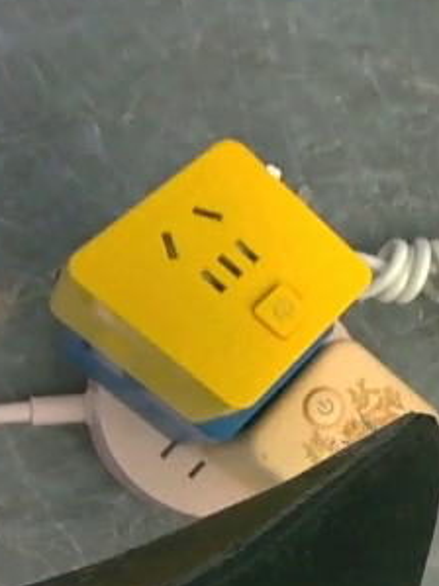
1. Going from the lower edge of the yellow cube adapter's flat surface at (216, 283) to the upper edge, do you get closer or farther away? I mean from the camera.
farther away
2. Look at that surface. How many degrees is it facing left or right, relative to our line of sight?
right by 10 degrees
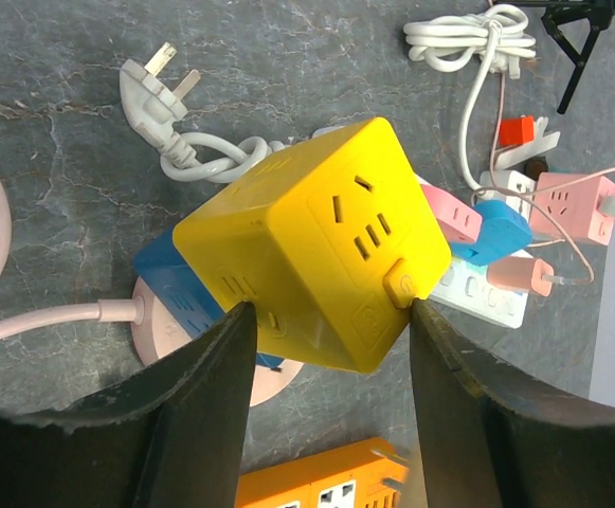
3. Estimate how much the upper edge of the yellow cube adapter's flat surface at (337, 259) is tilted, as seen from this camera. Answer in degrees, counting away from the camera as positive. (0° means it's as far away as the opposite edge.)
0
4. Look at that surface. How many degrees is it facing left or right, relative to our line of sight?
right by 39 degrees
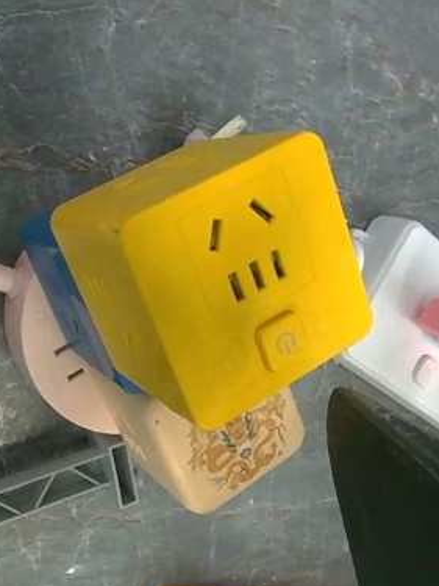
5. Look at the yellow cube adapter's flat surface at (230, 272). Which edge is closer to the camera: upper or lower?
the upper edge
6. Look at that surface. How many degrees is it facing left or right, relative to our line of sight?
right by 29 degrees
